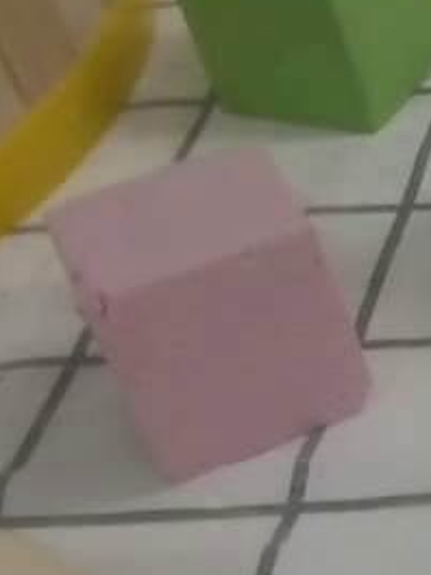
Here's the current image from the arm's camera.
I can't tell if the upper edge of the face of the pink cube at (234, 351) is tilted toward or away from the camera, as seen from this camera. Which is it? toward the camera
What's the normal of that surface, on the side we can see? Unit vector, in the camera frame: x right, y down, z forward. x=0.23, y=0.48, z=-0.85
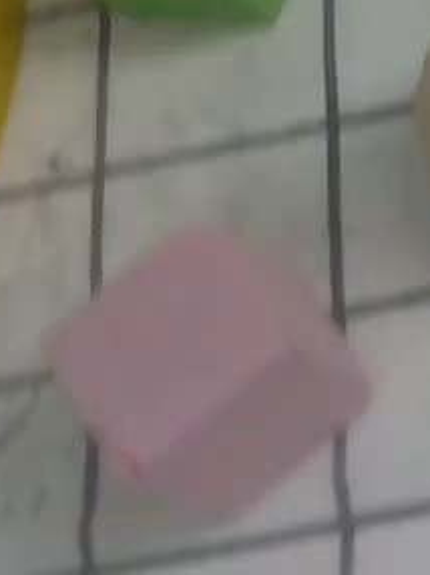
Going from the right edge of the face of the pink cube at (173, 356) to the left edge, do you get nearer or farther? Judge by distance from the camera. farther
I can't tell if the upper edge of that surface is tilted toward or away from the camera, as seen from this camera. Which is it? away from the camera
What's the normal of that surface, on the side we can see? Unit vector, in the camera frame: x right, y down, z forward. x=-0.51, y=-0.27, z=-0.82
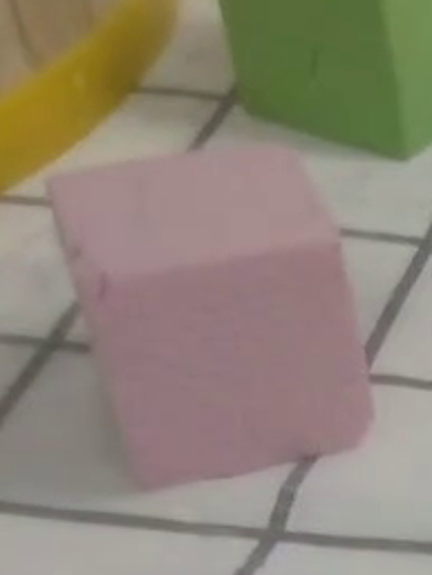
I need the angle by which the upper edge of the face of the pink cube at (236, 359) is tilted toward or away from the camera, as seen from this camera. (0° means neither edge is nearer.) 32° toward the camera
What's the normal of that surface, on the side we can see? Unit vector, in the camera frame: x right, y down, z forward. x=0.18, y=0.49, z=-0.85
